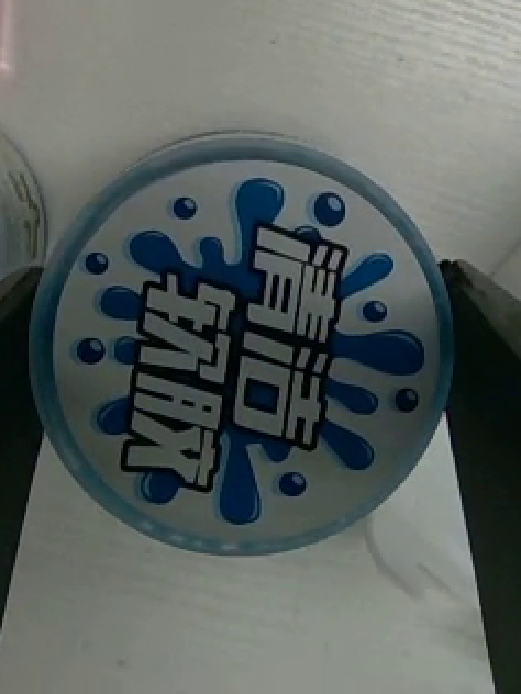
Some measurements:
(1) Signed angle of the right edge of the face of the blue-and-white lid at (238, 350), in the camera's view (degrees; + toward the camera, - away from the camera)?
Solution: 0
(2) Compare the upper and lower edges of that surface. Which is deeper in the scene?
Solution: the lower edge
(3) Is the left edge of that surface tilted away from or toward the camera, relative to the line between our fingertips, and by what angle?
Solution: toward the camera by 3 degrees
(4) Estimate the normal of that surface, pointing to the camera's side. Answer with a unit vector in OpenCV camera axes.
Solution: (0.03, 0.25, -0.97)
